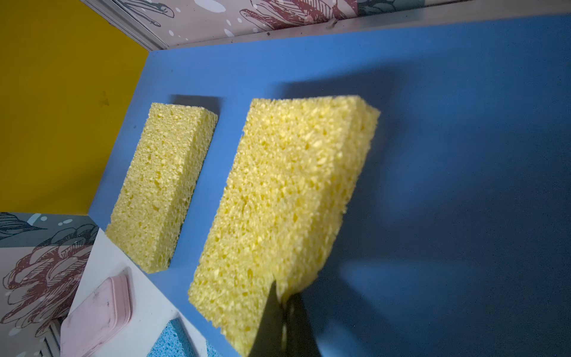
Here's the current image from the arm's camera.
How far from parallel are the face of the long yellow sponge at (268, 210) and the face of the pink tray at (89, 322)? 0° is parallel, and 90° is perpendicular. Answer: 9 degrees
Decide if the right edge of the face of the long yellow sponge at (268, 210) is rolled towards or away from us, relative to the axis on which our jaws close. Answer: towards us
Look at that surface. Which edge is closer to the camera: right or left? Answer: the right edge
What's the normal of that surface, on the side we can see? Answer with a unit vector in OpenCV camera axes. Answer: x=-0.56, y=-0.21, z=-0.80
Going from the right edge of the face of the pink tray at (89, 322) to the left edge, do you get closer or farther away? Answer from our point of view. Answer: farther away
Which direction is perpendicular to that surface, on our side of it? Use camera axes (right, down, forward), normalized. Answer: x=-0.44, y=-0.20, z=-0.88
